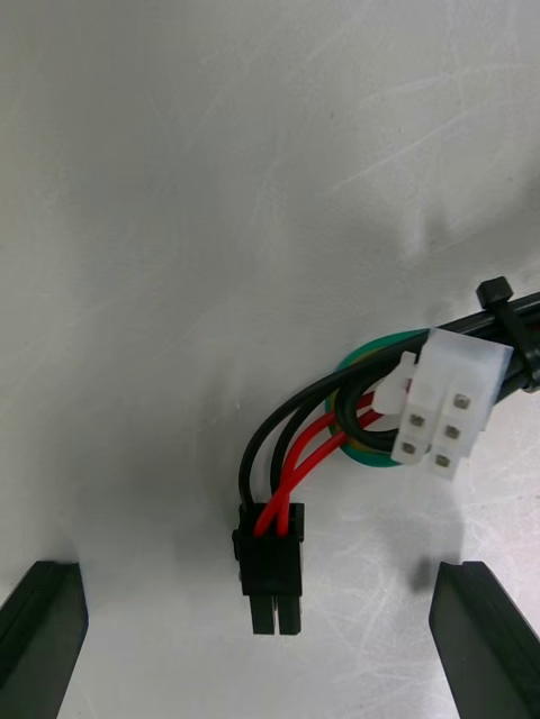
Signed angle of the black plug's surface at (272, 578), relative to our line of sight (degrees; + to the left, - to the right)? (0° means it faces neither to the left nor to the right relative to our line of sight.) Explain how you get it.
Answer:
Normal (right, down, forward): (0.00, 0.26, -0.97)
Result: 0
